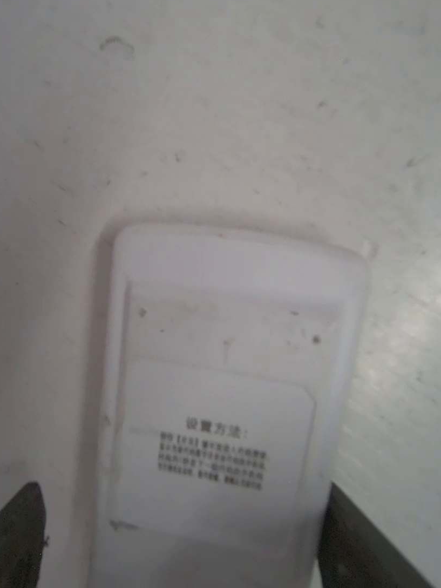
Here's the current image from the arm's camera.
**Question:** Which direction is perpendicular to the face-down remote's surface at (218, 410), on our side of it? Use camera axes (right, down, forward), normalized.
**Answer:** [-0.02, 0.14, -0.99]

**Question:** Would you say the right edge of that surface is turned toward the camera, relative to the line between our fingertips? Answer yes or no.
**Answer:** yes

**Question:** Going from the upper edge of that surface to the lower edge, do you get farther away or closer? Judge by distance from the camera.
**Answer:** farther away

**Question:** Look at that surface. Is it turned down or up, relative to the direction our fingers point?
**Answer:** up

